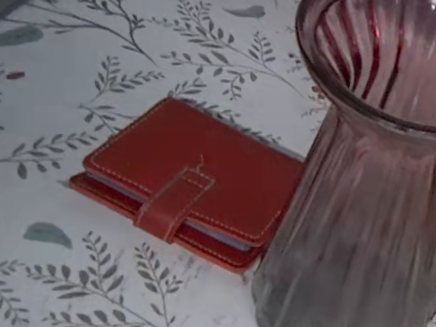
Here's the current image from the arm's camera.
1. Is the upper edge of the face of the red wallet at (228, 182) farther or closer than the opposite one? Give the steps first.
Normal (right, down, forward): [0.06, -0.63, -0.78]
Result: Farther.
